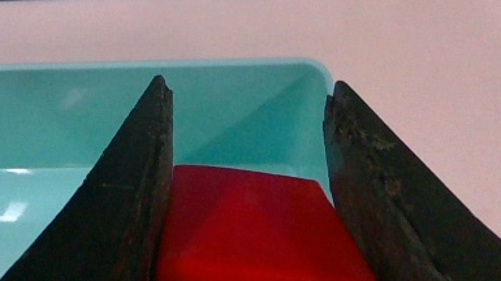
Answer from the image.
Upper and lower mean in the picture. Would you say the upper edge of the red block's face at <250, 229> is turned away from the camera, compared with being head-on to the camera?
yes

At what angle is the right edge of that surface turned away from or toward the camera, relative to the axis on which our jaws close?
away by 1°

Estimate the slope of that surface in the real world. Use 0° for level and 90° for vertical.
29°

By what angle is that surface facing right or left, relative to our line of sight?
right by 7°

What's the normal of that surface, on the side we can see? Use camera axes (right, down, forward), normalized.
x=0.07, y=-0.86, z=-0.51

